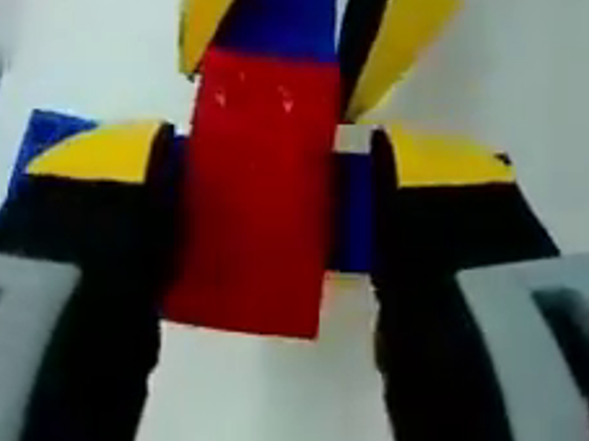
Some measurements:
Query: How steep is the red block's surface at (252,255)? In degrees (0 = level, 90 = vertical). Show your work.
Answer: Normal (right, down, forward): (0.03, -0.25, -0.97)
Up: (0.04, -0.16, -0.99)
Result: 6°
